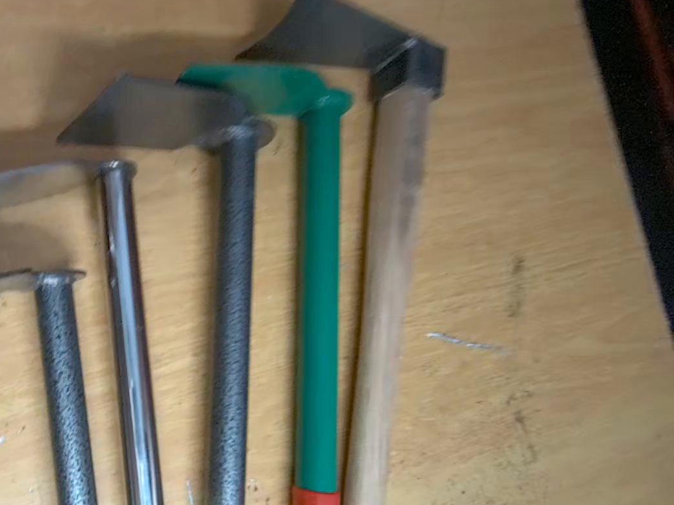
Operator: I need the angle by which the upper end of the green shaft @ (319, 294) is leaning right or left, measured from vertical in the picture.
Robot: right by 1 degree
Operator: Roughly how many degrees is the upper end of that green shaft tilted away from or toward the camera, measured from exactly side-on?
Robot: away by 6 degrees
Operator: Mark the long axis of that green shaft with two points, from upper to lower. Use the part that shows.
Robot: (322, 91) and (315, 491)
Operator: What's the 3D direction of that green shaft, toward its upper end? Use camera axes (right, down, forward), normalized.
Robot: x=-0.02, y=-0.99, z=0.16
